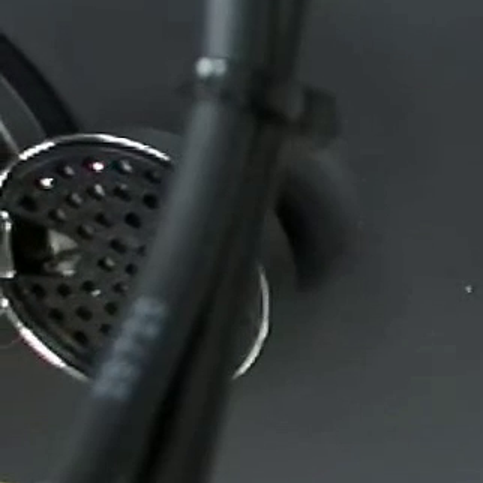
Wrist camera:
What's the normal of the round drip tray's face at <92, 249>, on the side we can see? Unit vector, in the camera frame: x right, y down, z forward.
[-0.54, 0.35, -0.76]

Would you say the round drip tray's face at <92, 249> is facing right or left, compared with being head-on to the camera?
left

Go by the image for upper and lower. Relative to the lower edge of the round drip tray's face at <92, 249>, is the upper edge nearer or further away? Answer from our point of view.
nearer

